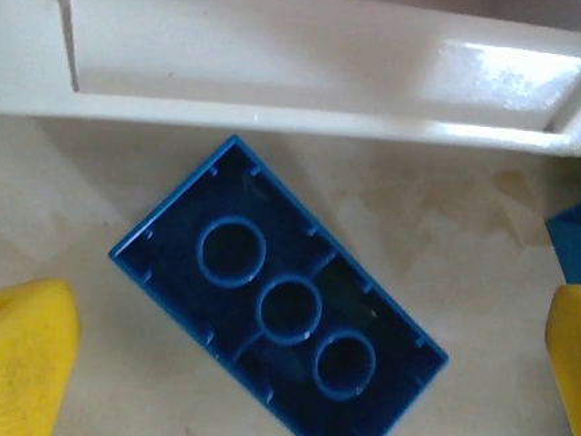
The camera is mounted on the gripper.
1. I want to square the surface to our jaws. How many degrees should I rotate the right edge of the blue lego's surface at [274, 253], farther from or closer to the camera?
Turn it closer to the camera by 14°.
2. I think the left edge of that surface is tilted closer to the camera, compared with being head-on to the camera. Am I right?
Yes.
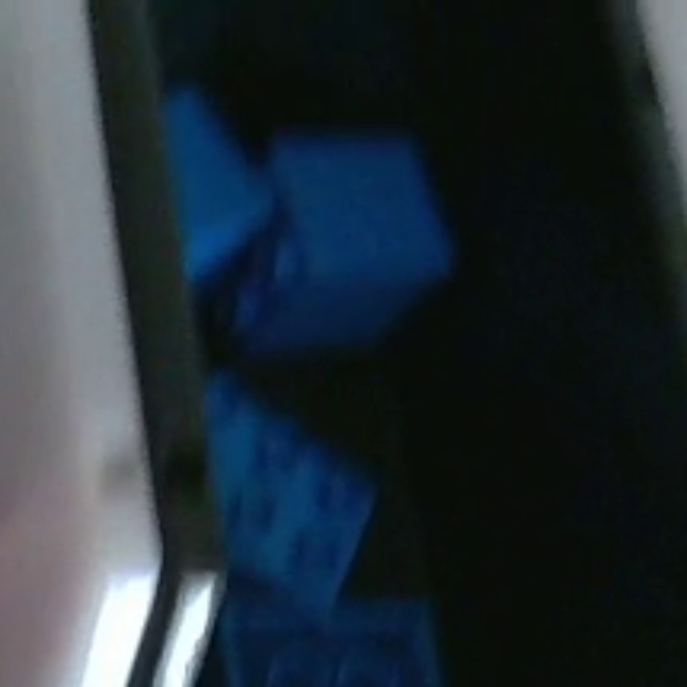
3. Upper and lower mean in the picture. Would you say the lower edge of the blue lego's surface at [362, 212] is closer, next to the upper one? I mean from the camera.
Yes.
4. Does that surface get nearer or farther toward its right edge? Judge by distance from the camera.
Farther.
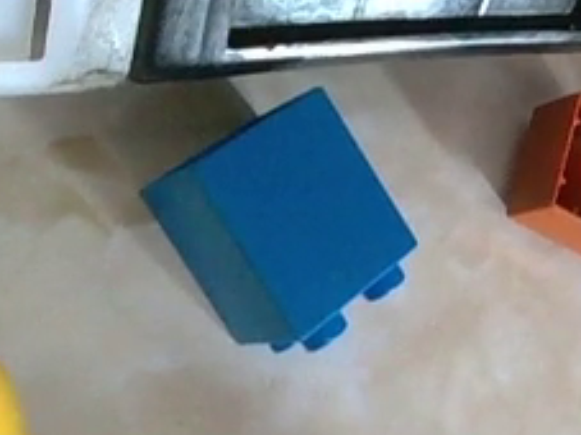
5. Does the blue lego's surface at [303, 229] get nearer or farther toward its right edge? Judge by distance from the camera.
Farther.
